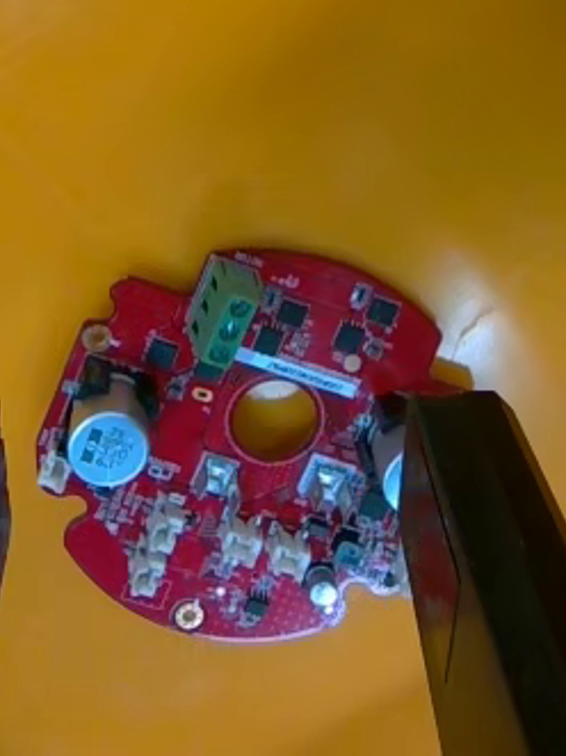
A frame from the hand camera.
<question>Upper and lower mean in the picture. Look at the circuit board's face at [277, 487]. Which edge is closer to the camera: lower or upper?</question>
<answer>the upper edge</answer>
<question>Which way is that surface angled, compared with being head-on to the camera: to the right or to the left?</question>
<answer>to the right</answer>
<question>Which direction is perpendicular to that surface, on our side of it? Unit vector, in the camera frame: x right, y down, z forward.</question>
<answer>x=0.13, y=0.49, z=-0.86</answer>
